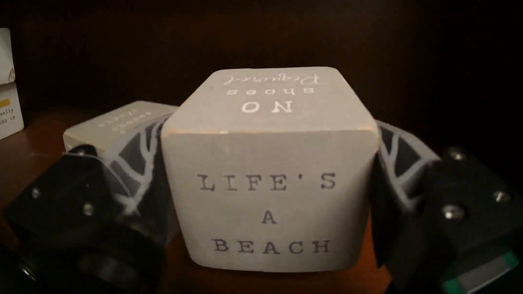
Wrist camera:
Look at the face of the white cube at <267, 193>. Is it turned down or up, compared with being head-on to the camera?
Down.
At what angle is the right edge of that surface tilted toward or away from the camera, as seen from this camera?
Toward by 2 deg.
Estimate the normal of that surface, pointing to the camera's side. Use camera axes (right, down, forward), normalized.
(-0.05, 0.52, -0.85)
